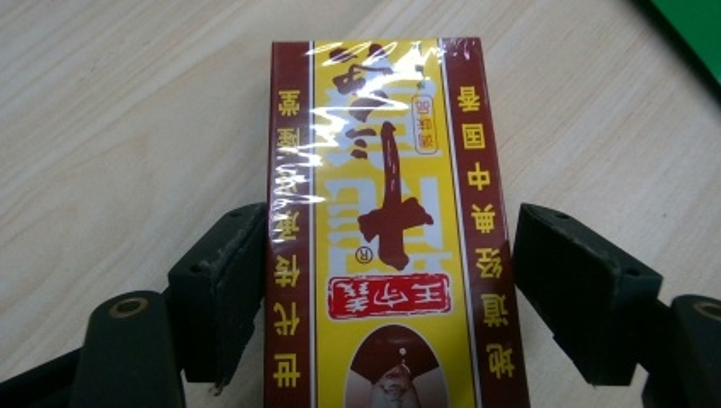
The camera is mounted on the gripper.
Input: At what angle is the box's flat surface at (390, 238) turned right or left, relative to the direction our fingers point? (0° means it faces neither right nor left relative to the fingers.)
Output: 0°
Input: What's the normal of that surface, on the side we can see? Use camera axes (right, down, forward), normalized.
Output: (0.00, -0.23, -0.97)
